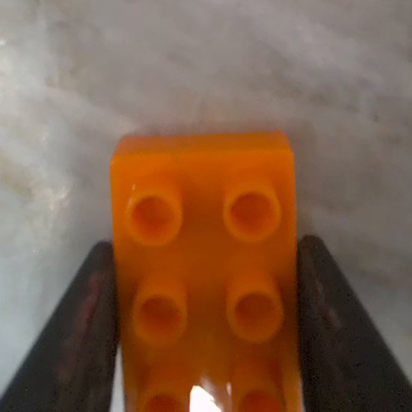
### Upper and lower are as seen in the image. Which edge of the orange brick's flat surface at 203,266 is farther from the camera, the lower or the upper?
lower

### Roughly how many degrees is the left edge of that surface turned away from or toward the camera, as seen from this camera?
0 degrees

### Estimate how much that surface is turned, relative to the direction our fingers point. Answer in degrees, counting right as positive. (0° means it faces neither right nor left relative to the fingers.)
-1

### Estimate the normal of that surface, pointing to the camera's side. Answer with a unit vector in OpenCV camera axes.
[0.00, 0.36, -0.93]

